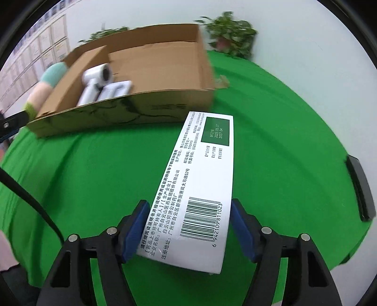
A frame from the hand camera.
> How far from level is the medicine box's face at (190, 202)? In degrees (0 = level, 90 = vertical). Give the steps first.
Normal (right, down, forward): x=-0.02, y=-0.66, z=-0.75
Up: x=0.01, y=-0.67, z=-0.74
Result: 2°
